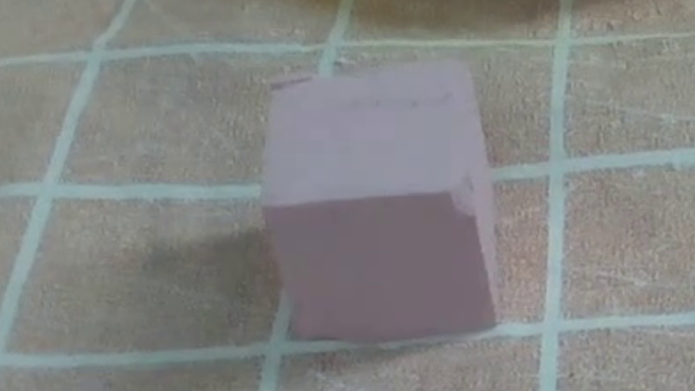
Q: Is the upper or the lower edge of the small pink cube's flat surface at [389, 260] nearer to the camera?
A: Upper.
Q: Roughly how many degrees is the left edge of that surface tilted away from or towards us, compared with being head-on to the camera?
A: 6 degrees away.
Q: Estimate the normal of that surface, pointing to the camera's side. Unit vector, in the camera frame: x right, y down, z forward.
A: [-0.09, 0.68, -0.72]
